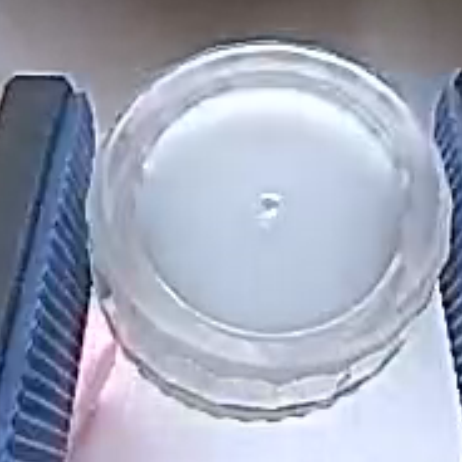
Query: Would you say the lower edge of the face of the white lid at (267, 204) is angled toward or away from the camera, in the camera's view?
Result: Toward.
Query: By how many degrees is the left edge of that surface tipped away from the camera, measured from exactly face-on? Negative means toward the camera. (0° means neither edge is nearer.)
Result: 0
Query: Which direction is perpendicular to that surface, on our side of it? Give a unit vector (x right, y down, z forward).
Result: (-0.02, -0.20, -0.98)
